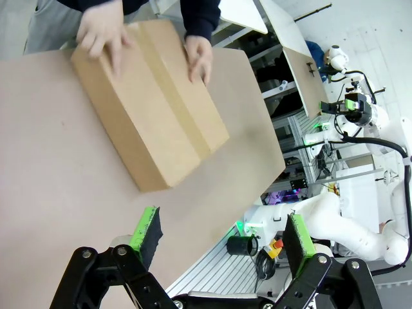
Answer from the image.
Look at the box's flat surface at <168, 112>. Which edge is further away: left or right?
right
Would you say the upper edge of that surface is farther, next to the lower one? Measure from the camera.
yes
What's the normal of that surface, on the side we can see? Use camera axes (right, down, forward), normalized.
x=0.70, y=-0.18, z=-0.69
